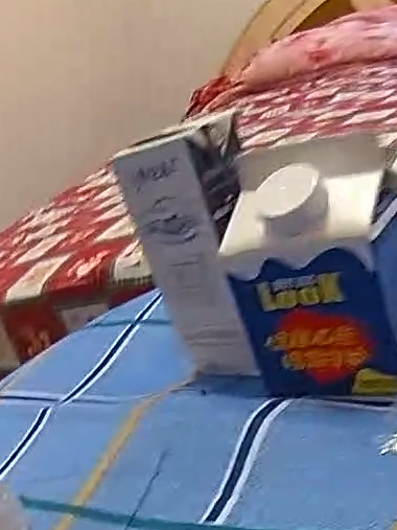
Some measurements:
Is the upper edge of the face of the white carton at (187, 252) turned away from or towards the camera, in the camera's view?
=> towards the camera
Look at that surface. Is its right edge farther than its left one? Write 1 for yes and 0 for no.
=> 0
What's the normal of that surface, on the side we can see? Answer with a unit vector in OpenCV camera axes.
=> [-0.58, 0.42, -0.69]
